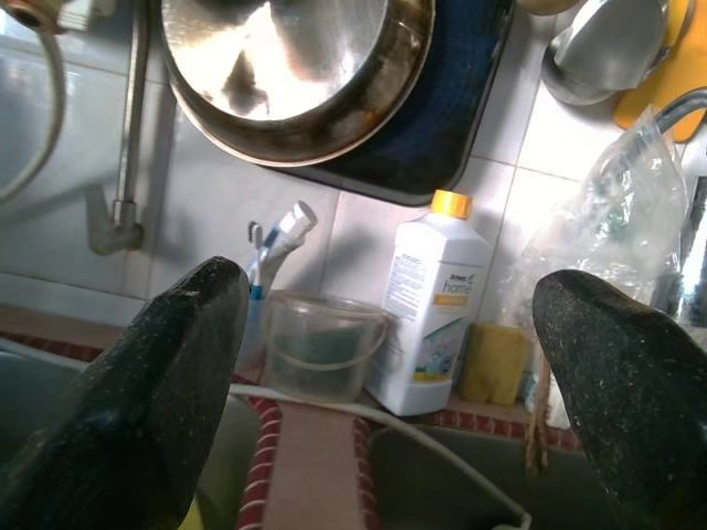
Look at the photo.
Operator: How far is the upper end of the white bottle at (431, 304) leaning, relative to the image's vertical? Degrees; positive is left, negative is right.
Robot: -14
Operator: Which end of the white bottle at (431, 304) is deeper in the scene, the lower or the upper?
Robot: lower
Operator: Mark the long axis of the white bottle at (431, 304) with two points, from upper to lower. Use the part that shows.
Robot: (459, 194) and (403, 416)
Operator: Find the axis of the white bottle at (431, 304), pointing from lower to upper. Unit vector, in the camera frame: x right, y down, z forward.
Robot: x=0.22, y=-0.97, z=-0.13
